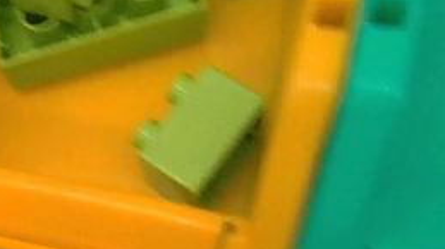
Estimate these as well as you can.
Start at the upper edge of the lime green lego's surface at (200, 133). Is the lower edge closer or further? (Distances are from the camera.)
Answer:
Closer.
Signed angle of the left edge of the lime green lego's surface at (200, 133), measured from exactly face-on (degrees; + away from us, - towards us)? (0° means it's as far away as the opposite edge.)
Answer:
4
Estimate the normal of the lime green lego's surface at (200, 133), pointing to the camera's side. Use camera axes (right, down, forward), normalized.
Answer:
x=-0.03, y=-0.35, z=-0.93
